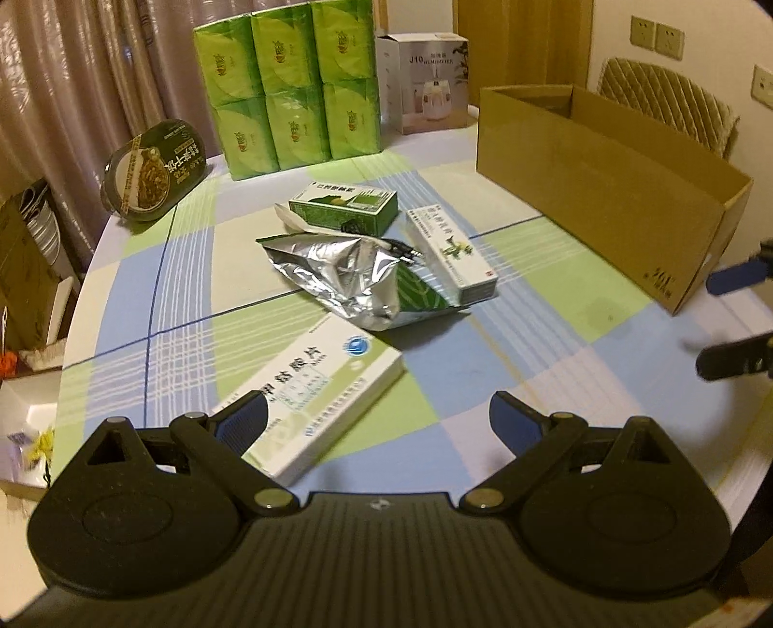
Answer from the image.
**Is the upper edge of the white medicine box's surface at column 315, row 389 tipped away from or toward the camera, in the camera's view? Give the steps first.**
Normal (right, down, forward): x=-0.04, y=-0.69, z=-0.72
Result: Away.

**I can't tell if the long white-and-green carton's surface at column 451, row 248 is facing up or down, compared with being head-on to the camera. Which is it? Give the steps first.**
Normal (right, down, forward): x=-0.05, y=-0.66, z=-0.75
Result: Up.

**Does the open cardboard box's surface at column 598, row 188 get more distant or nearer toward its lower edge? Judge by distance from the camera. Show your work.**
Normal (right, down, forward): x=-0.88, y=0.41, z=-0.26
Result: More distant.

